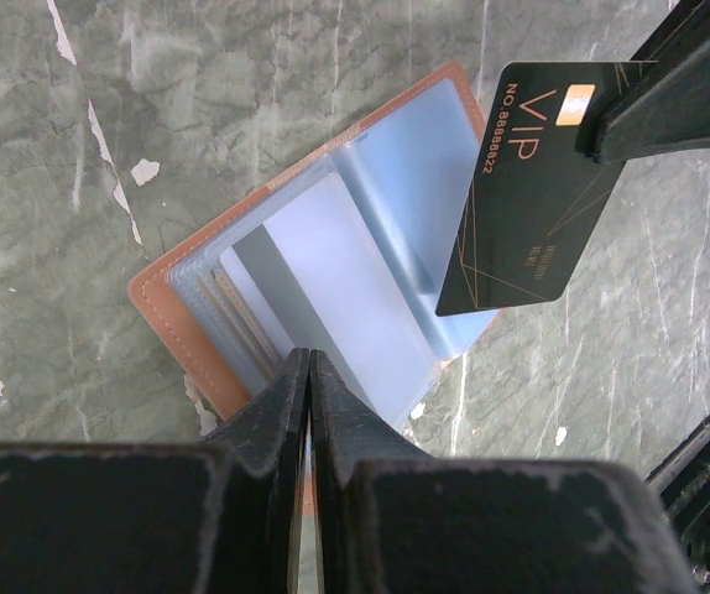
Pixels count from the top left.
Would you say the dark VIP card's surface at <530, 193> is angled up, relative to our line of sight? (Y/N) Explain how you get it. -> Normal (right, down, forward): x=0.31, y=0.61, z=-0.73
Result: N
